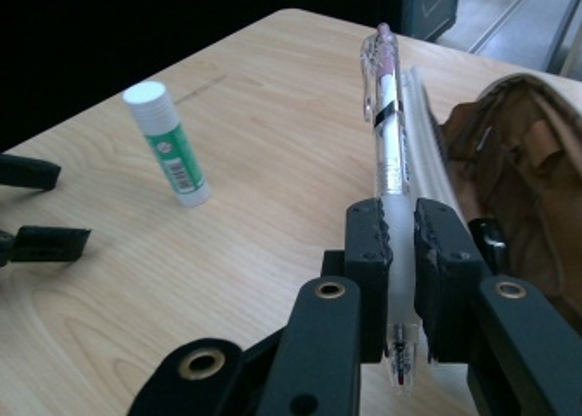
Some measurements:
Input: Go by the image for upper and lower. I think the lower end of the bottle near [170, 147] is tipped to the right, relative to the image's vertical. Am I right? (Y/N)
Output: Y
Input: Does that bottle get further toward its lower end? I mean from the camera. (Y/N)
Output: Y
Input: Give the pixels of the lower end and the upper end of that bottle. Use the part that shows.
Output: [198, 204] and [139, 83]
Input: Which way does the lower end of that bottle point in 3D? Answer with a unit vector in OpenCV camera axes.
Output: [0.15, 0.67, 0.73]
